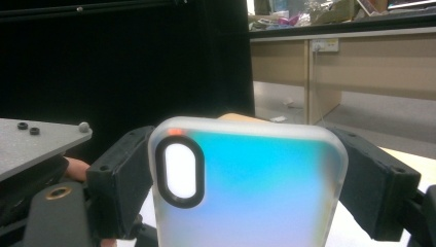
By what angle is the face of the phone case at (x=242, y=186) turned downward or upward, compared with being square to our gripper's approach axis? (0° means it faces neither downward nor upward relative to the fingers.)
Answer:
upward by 1 degree
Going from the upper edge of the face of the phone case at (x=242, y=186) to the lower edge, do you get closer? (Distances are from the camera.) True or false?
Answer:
false
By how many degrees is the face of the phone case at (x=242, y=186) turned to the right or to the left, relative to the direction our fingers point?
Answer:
to the left by 4 degrees
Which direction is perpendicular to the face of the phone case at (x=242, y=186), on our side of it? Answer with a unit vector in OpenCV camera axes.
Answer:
(-0.07, 0.30, -0.95)
